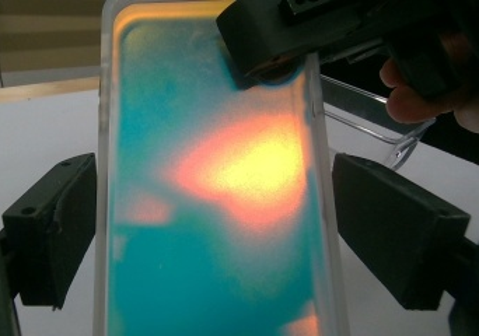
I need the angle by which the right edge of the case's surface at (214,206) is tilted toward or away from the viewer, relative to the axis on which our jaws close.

0 degrees

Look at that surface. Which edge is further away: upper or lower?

the upper edge

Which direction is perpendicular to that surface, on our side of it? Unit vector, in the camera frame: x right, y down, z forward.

(0.17, -0.31, -0.94)

